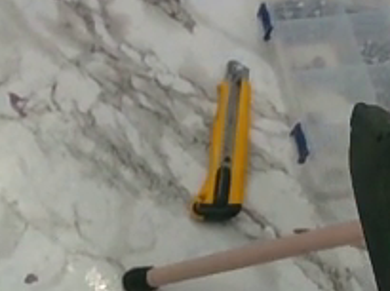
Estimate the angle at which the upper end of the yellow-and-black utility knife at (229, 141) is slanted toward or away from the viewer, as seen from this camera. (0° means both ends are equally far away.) 28 degrees away
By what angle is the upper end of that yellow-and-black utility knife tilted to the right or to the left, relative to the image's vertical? 7 degrees right
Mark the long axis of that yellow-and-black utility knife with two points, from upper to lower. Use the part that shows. (239, 62) and (219, 223)
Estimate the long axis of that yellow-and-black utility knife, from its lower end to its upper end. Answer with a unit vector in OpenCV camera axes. x=0.14, y=-0.88, z=0.45
